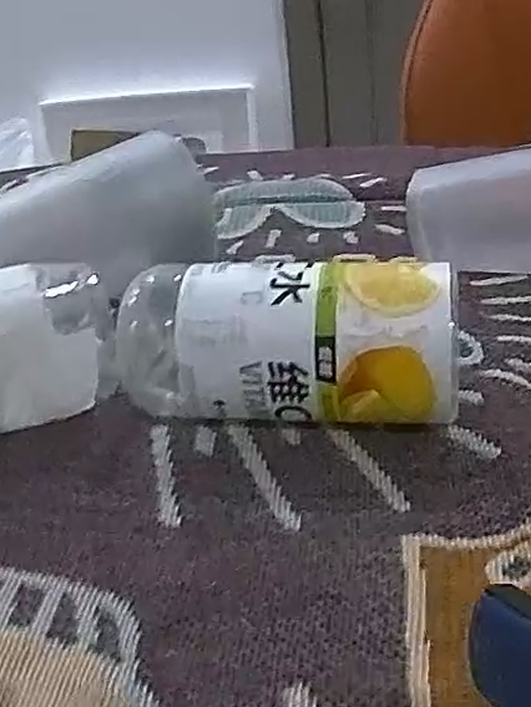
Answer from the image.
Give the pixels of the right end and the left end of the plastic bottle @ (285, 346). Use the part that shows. (456, 347) and (113, 345)
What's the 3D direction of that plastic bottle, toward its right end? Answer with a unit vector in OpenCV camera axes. (0.98, 0.01, -0.20)
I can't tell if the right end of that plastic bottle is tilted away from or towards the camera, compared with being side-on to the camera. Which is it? Towards
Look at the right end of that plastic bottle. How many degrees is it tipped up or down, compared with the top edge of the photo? 0 degrees
